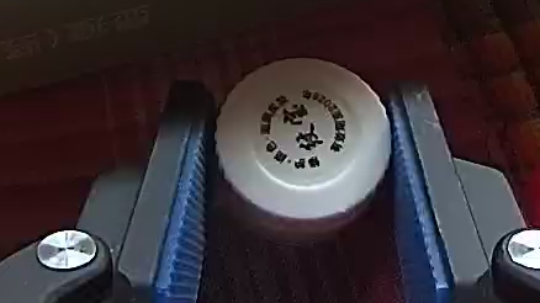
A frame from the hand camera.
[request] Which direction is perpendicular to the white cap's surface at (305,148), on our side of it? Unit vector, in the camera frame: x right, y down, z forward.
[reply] (0.03, -0.29, -0.96)
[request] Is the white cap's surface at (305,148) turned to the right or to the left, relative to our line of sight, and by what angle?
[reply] 4° to the right
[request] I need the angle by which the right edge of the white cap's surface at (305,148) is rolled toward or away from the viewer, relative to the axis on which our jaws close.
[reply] 2° away from the viewer
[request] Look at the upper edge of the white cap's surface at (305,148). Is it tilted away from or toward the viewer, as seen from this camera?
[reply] away from the viewer
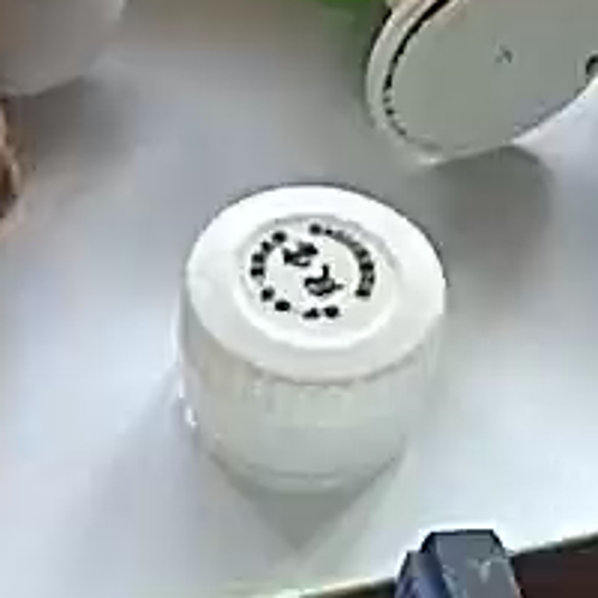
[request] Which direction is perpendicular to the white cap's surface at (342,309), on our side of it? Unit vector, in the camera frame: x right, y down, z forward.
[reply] (0.07, -0.62, -0.78)
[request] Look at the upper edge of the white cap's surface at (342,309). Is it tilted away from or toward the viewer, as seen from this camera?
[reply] away from the viewer
